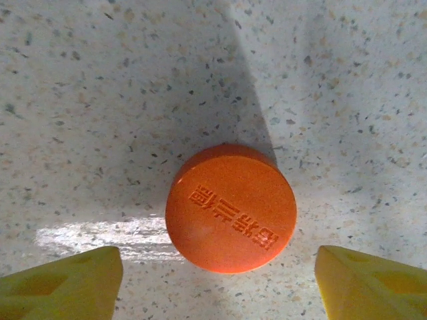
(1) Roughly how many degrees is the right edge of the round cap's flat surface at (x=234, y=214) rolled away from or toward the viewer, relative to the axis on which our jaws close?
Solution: away by 1°
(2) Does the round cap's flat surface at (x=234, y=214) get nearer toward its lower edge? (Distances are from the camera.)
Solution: no
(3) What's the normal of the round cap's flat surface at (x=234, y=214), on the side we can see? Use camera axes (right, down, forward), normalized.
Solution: x=0.01, y=0.21, z=-0.98
